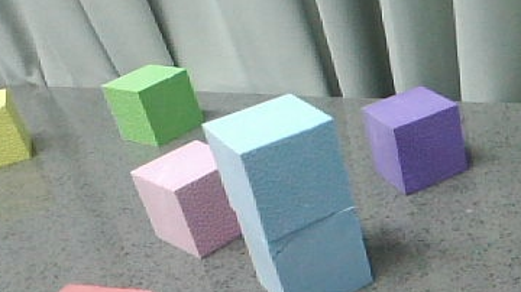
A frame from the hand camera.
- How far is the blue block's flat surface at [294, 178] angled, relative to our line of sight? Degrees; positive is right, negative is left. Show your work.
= Normal (right, down, forward): x=0.37, y=0.27, z=-0.89
Result: 25
